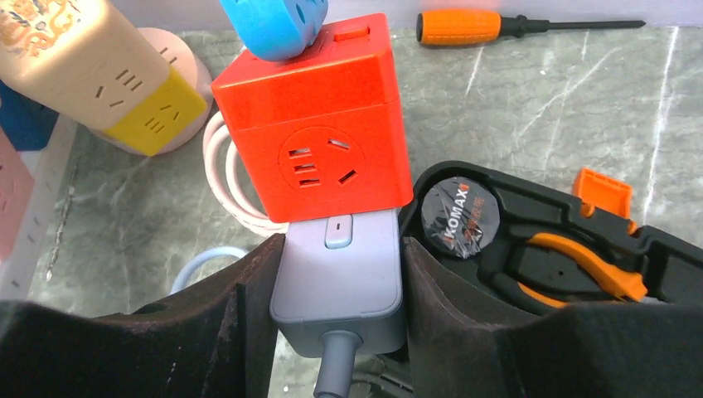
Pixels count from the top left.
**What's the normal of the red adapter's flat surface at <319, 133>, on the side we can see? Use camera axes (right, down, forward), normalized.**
[-0.02, 0.60, -0.80]

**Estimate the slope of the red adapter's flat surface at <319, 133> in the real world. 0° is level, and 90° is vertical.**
49°

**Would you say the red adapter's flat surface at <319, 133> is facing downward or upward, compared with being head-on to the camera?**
downward

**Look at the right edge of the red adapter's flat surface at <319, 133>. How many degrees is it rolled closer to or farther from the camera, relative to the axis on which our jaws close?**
0°

